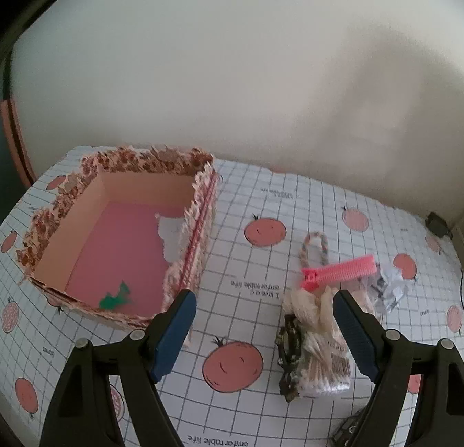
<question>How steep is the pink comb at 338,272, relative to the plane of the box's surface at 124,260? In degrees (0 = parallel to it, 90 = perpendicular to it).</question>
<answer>38 degrees</answer>
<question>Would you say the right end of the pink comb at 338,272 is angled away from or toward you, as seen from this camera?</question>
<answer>toward</answer>
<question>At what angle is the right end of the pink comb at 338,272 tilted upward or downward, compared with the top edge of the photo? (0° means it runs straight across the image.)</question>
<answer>14 degrees up</answer>
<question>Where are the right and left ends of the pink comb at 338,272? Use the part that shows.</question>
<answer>375,262 and 299,281</answer>
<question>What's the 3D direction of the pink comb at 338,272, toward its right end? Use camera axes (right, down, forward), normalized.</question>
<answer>x=0.79, y=-0.31, z=-0.52</answer>
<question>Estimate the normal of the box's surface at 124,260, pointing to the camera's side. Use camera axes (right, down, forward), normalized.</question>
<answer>x=0.03, y=-0.66, z=-0.75</answer>
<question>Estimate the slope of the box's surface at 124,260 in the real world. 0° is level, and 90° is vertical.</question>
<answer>2 degrees</answer>
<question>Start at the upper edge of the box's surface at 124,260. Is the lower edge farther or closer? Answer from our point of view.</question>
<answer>closer</answer>
